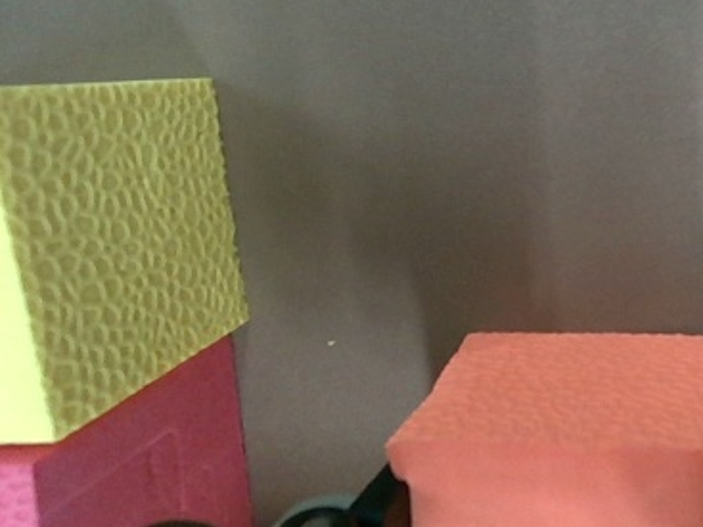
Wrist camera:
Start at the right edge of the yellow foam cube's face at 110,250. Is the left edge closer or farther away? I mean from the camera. Closer
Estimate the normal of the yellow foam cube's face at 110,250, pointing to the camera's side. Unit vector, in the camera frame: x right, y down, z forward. x=0.91, y=-0.02, z=-0.42
